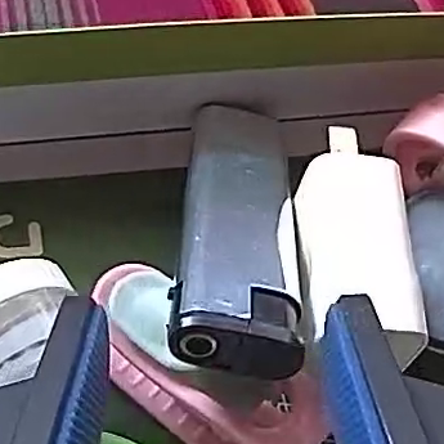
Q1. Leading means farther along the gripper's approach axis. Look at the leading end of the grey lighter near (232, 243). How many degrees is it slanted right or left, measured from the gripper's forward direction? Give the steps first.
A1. Ends: upper (232, 104); lower (232, 383)
Axis, lower to upper (right, down, forward): [0.01, -0.62, 0.78]
Fingers: [-0.03, -0.39, 0.92]
Result: right by 2 degrees

